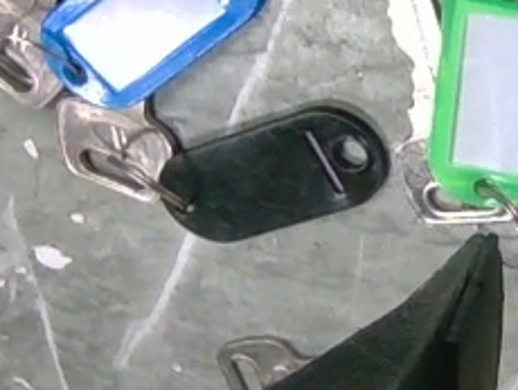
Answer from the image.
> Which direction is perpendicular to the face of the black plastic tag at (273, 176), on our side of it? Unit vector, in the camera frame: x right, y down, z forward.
[-0.38, 0.53, -0.76]
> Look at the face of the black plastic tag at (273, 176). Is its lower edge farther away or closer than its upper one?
farther away
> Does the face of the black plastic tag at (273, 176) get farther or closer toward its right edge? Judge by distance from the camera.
closer
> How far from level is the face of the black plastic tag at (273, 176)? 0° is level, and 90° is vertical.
3 degrees
